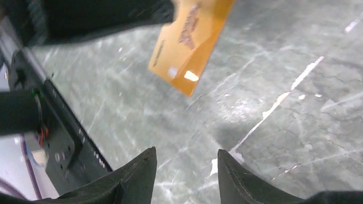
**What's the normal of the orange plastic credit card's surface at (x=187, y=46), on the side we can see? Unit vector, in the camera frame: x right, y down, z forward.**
[-0.61, 0.06, -0.79]

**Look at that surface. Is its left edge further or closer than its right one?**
Further

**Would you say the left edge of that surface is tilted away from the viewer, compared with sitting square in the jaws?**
Yep

